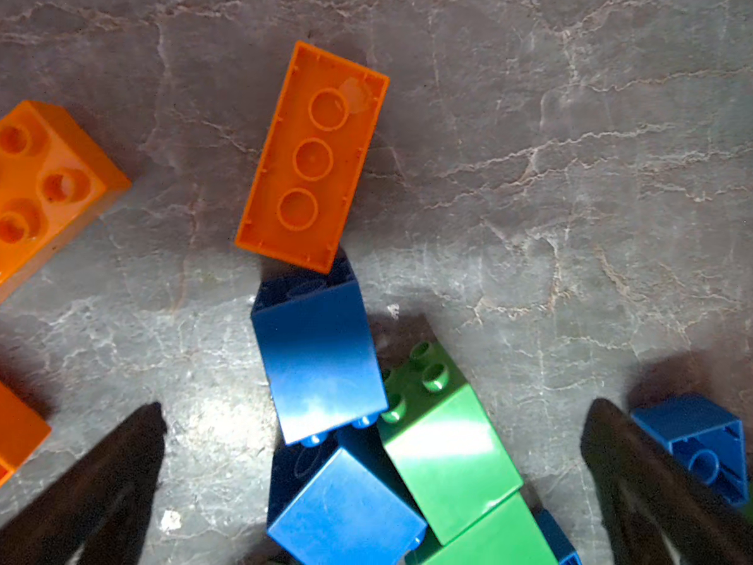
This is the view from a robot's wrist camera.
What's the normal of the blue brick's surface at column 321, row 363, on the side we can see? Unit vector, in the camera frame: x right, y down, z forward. (0.16, 0.26, -0.95)
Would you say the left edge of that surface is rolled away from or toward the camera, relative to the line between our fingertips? toward
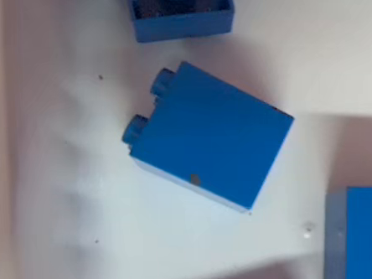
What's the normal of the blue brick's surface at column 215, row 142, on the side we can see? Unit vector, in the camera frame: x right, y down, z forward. (-0.02, -0.14, -0.99)
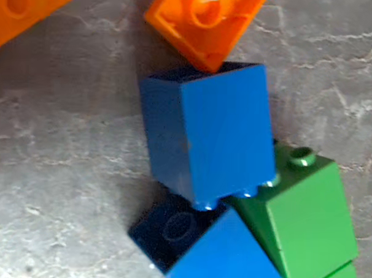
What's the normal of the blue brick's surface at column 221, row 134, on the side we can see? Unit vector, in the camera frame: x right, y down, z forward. (0.50, 0.18, -0.85)
